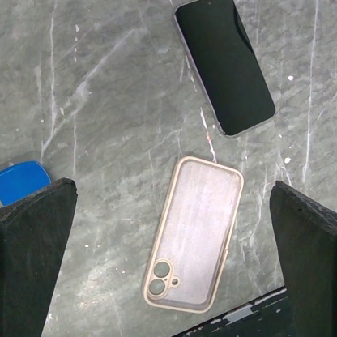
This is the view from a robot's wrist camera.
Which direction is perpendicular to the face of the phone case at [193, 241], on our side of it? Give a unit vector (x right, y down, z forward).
(0.24, 0.04, -0.97)

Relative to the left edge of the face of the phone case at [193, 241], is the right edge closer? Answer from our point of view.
No.

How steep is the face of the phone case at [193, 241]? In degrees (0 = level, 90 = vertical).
1 degree.

